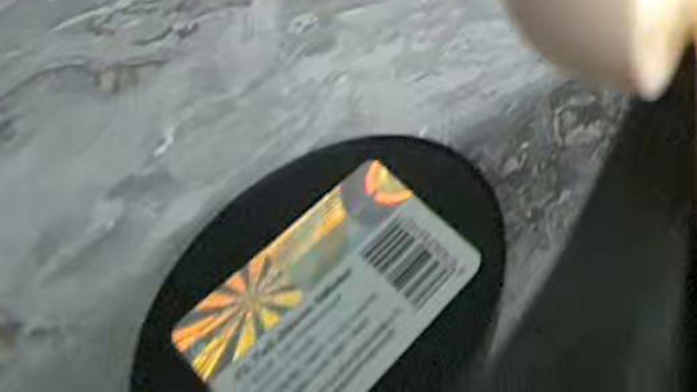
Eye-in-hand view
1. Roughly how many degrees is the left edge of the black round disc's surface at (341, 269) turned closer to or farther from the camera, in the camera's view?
7° farther
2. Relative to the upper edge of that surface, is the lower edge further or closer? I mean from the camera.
closer
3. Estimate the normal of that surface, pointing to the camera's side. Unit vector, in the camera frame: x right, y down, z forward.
[-0.09, -0.63, -0.77]
